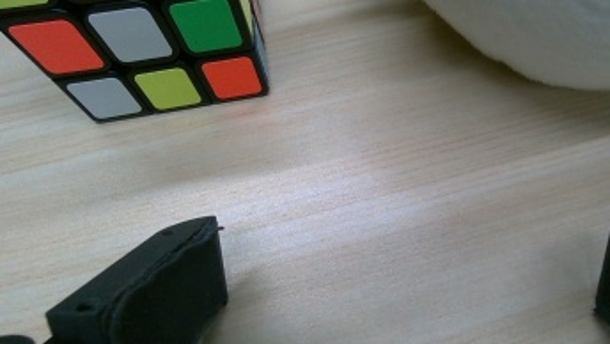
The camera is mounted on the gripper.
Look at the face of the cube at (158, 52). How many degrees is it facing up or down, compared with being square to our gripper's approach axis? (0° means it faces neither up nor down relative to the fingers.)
44° down

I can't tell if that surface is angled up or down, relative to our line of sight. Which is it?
down

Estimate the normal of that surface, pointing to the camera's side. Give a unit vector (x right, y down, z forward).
x=0.07, y=0.81, z=-0.59

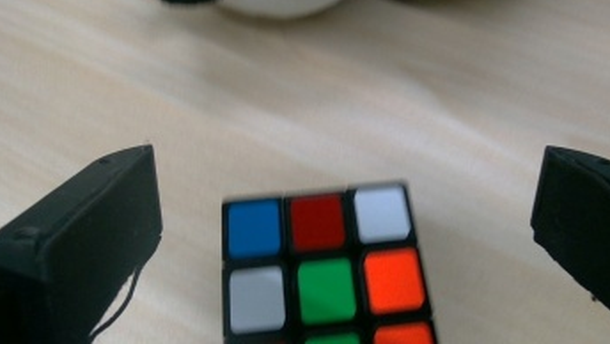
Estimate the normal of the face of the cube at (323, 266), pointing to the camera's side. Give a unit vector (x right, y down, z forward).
x=-0.02, y=-0.30, z=-0.95

